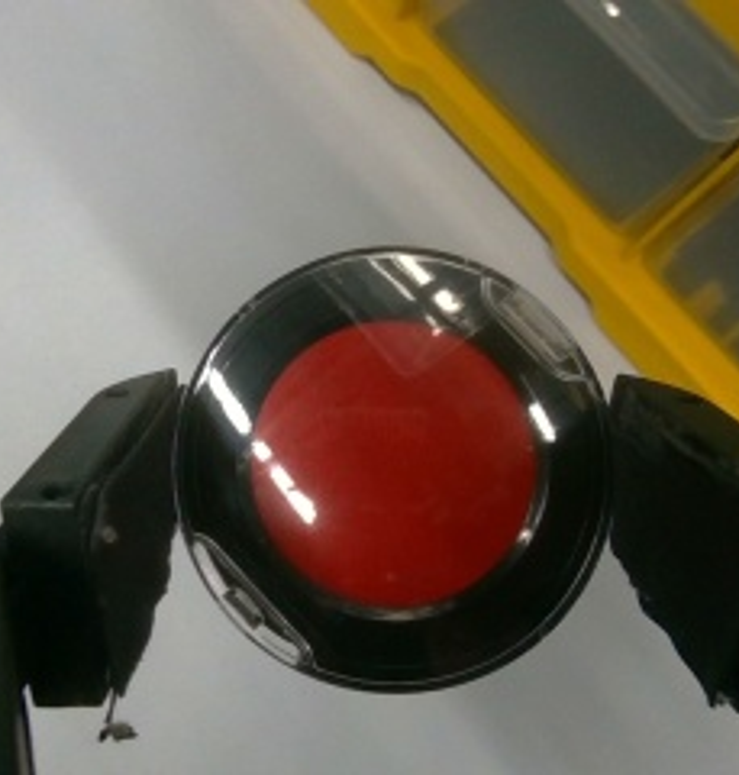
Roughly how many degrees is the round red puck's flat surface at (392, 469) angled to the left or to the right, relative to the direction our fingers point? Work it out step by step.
Normal (right, down, forward): [0.02, -0.04, -1.00]
Fingers: [-0.07, -0.31, 0.95]
Result: Left by 3°

